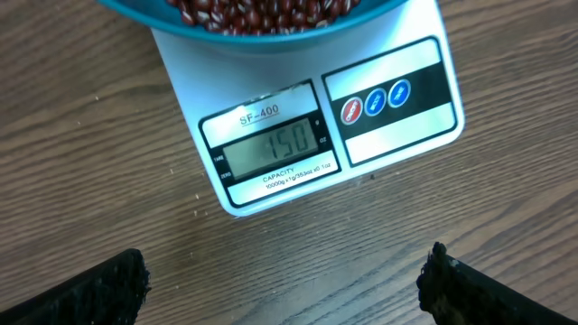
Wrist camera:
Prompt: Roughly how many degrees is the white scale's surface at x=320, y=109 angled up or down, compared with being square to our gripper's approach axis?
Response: up by 16°

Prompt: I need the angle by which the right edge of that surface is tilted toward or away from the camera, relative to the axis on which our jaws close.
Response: away by 3°

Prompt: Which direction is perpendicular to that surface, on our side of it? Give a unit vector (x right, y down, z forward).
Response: [0.04, 0.17, -0.98]

